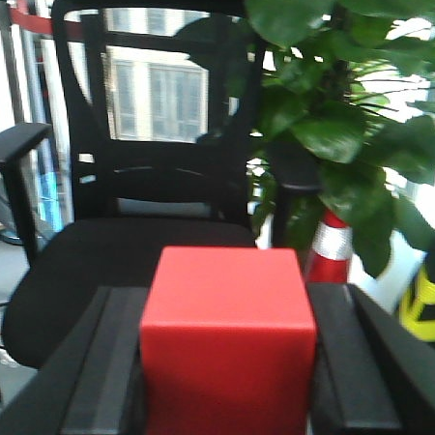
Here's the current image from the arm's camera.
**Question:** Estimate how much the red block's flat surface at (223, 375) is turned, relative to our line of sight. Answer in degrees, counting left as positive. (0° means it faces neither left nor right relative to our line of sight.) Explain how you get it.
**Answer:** Normal (right, down, forward): [0.02, 0.42, -0.91]
Result: -2

